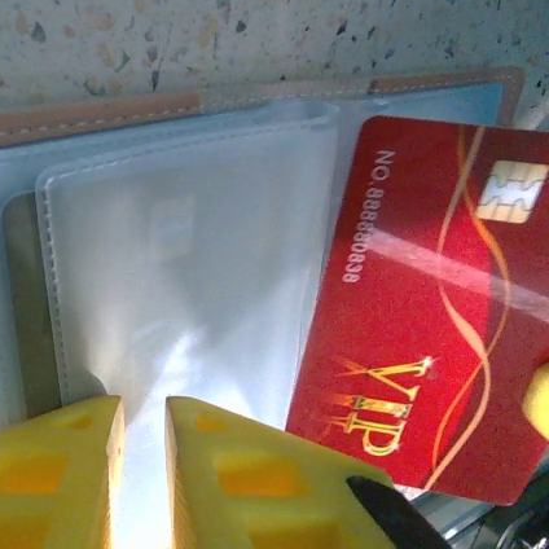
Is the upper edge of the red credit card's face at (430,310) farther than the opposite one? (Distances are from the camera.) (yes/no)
no
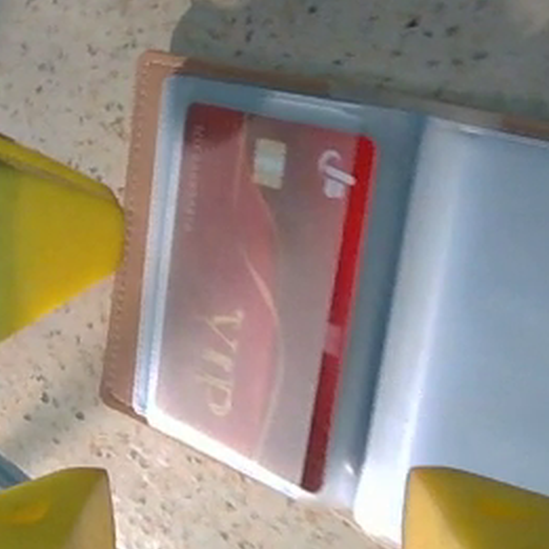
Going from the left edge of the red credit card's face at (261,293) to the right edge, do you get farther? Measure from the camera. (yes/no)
no
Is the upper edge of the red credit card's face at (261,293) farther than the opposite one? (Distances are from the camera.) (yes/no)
no
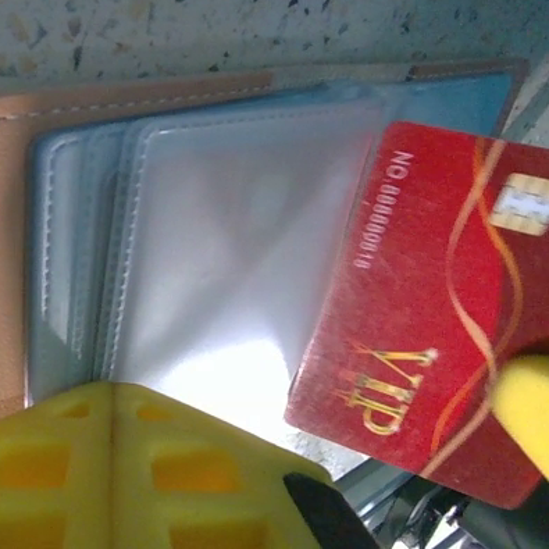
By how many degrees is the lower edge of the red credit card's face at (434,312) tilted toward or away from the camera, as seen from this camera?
29 deg away from the camera
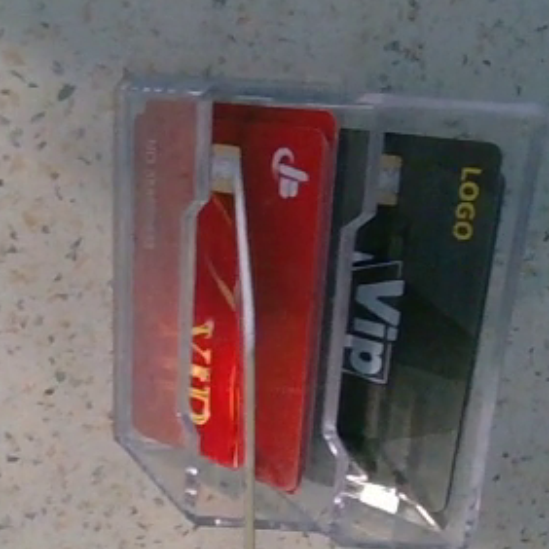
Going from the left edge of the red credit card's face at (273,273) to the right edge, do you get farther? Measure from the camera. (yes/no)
no
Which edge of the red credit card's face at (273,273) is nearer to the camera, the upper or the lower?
the upper edge
